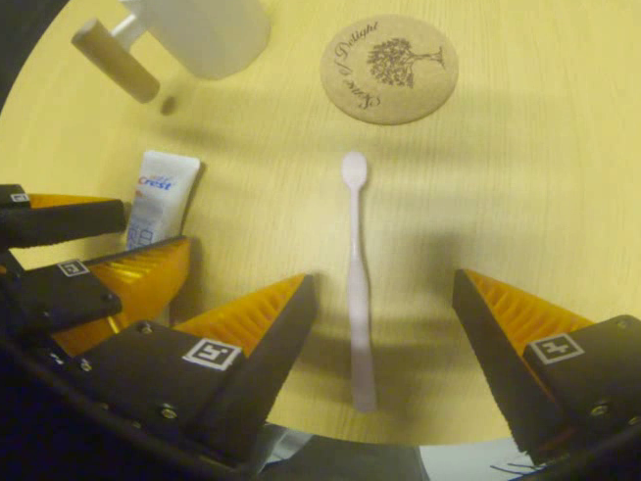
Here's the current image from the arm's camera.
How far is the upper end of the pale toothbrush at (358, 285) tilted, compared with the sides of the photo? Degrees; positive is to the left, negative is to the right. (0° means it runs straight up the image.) 2
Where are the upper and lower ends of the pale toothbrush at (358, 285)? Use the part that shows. (354, 152) and (365, 412)
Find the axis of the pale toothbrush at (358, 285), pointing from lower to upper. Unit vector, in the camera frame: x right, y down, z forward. x=0.00, y=-1.00, z=0.06
